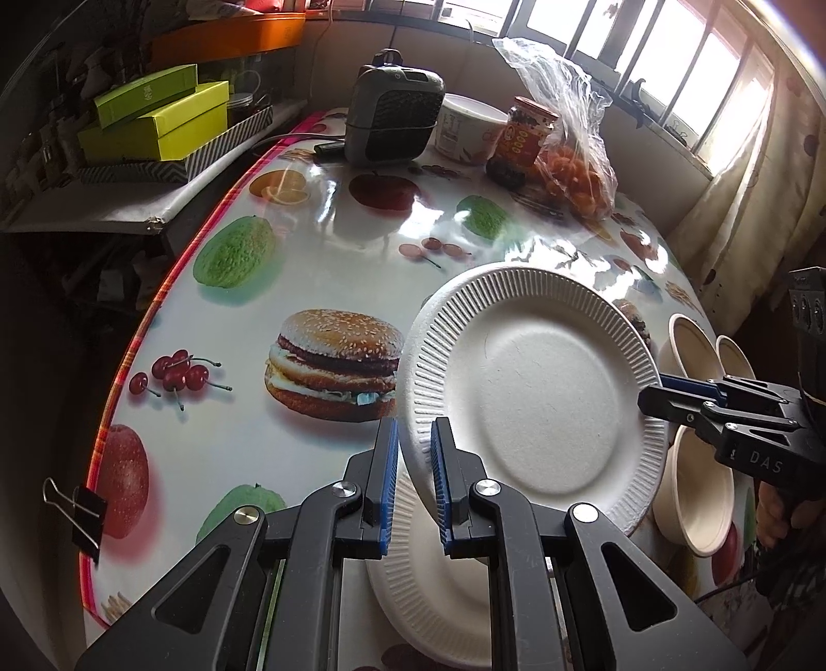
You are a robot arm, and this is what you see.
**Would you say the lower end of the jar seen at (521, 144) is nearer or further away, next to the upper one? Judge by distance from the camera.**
further away

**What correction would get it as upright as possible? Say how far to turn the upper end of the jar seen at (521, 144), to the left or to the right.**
turn it 2 degrees to the right

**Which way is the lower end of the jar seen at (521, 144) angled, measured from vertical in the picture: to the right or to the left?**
to the left

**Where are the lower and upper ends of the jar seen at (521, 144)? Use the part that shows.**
(503, 186) and (537, 102)

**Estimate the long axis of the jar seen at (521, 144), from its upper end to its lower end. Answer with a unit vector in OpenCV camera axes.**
(-0.19, 0.58, 0.79)

